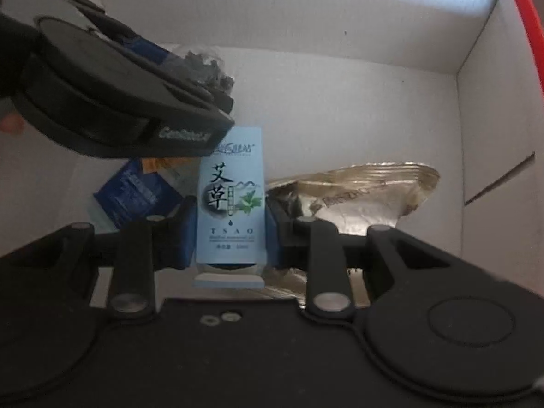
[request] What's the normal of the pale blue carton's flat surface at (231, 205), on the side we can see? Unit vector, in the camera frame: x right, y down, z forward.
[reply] (0.10, -0.35, -0.93)
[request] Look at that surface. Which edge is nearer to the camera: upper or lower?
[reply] lower
